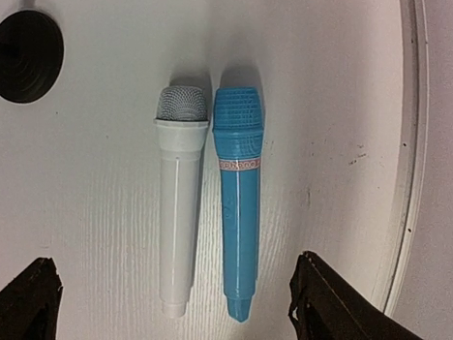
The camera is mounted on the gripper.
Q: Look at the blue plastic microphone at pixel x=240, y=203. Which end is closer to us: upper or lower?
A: upper
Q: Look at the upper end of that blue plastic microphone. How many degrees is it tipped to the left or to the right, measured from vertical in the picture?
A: left by 1 degree
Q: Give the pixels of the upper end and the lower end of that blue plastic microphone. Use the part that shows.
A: x=236, y=84 and x=239, y=322
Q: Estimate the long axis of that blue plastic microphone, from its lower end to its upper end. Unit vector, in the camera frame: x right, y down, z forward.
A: [-0.04, -0.97, -0.25]
